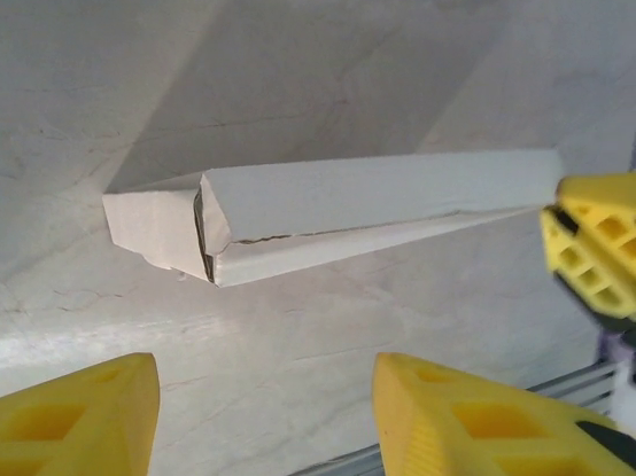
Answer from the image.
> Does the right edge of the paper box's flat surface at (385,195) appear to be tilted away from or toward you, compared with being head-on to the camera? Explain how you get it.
Normal (right, down, forward): (0.57, -0.27, -0.78)
Result: Away from me.
